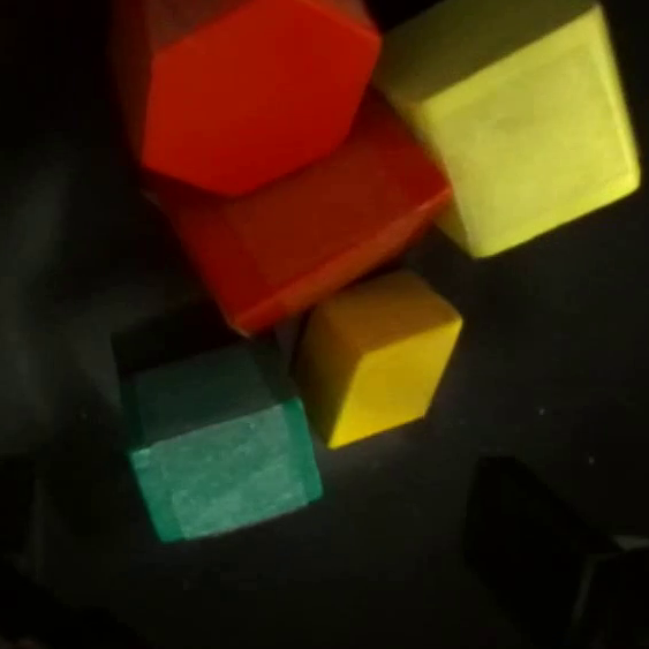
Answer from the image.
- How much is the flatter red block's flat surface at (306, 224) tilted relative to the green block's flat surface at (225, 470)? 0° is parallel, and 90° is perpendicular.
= 39°
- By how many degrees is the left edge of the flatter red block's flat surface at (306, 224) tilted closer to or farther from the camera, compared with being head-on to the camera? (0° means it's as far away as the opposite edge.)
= Farther from the camera by 5°
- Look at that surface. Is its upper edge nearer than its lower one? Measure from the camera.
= No
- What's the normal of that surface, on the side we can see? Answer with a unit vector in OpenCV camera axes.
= x=-0.05, y=-0.23, z=-0.97
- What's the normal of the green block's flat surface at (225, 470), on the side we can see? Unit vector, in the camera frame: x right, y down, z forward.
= x=0.27, y=0.35, z=-0.90
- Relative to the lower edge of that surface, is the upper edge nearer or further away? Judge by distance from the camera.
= Nearer
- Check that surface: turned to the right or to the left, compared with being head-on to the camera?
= To the right
